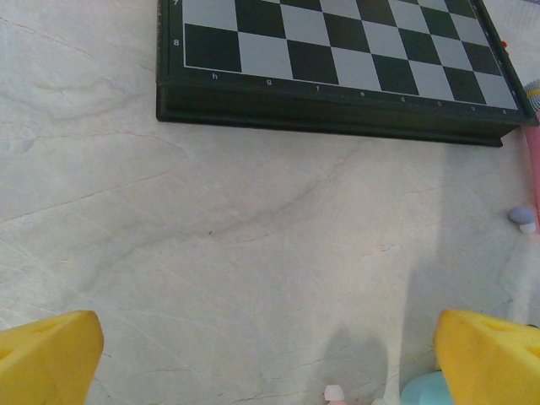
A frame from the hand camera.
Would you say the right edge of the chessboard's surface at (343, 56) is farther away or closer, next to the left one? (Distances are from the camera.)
farther away
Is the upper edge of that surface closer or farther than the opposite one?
farther
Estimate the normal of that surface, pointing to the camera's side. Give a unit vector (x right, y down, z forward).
x=0.30, y=-0.36, z=-0.88
